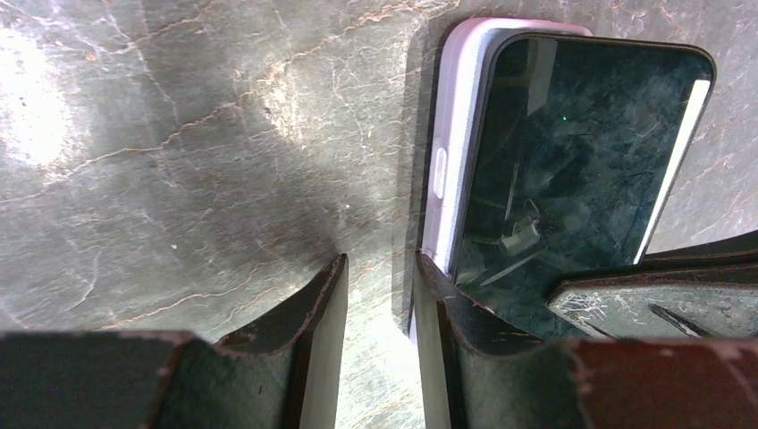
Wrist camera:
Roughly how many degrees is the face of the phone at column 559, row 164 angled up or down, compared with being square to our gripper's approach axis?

24 deg up.

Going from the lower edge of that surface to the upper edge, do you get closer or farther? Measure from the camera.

Closer.

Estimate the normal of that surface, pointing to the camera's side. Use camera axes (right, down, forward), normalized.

x=-0.14, y=0.45, z=-0.88

